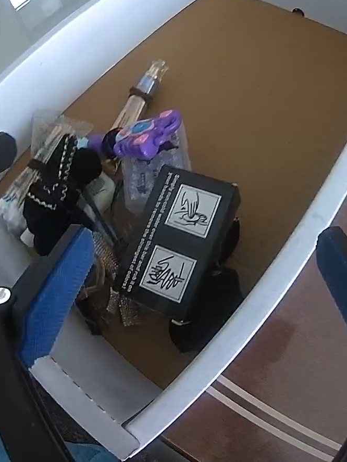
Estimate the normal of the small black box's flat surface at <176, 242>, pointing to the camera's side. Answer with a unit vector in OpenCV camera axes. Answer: [-0.23, -0.14, -0.96]
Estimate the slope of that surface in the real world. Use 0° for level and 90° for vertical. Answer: 7 deg
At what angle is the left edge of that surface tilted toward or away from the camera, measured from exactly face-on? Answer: away from the camera by 13 deg
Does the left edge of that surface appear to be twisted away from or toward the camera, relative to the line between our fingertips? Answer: away from the camera
